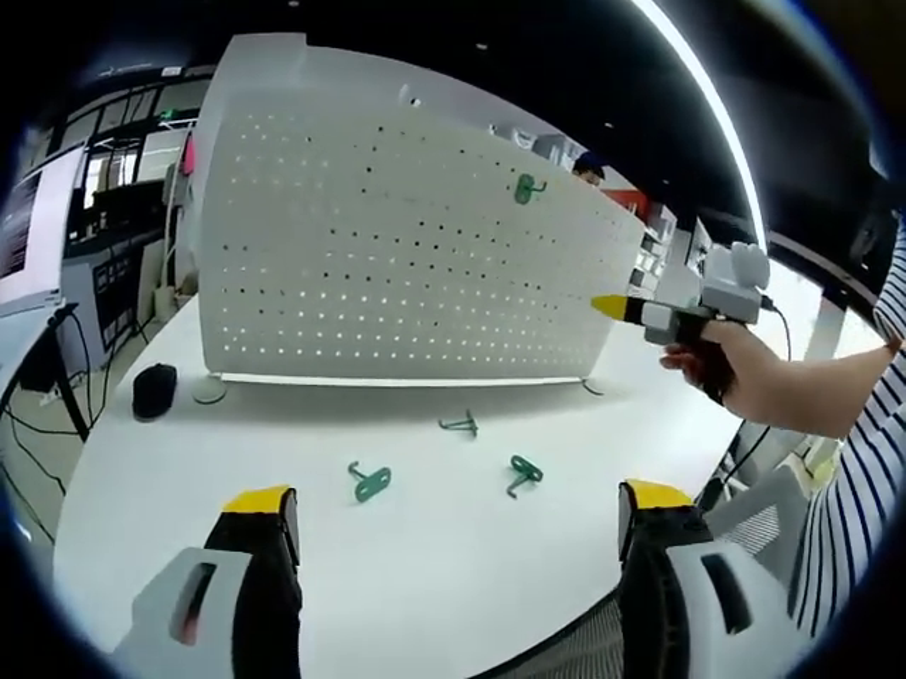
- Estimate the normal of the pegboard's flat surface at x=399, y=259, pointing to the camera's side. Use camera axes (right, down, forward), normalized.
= [0.38, 0.44, -0.82]
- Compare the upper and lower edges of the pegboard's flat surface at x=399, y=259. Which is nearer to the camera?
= Upper
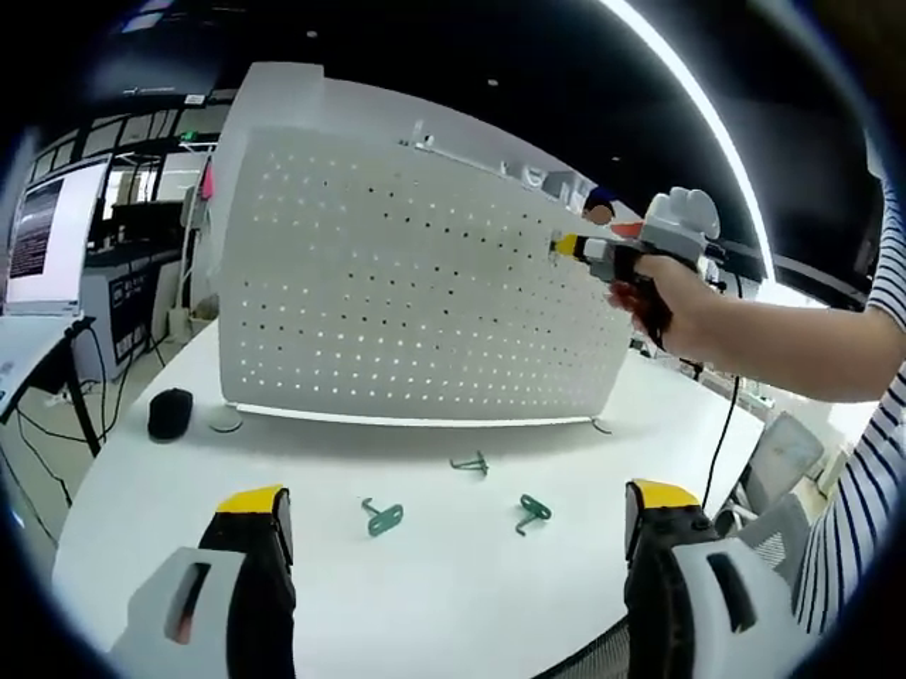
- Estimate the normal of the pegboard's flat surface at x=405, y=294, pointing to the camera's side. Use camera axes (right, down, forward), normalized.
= [0.34, 0.34, -0.88]
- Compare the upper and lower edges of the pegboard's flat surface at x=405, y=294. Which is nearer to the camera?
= Upper
